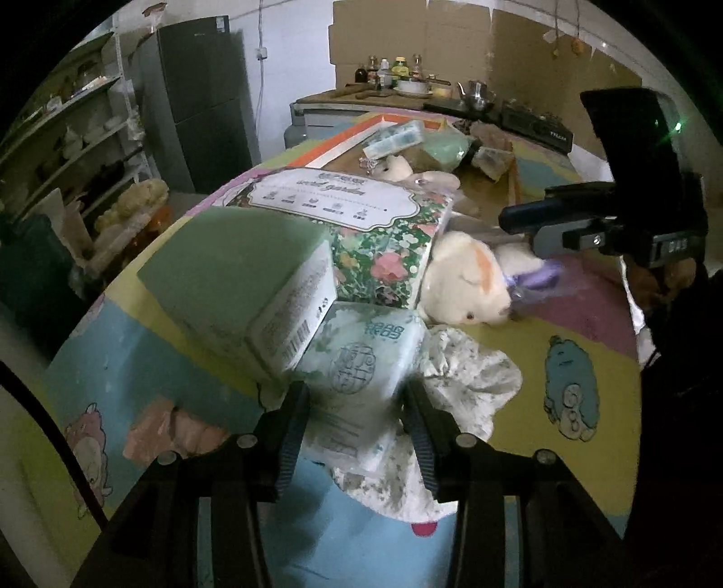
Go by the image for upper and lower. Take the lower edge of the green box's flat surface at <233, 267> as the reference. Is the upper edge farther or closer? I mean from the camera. farther
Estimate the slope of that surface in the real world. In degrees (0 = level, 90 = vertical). 4°
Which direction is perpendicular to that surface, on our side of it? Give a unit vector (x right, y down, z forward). x=-0.06, y=-0.59, z=-0.81
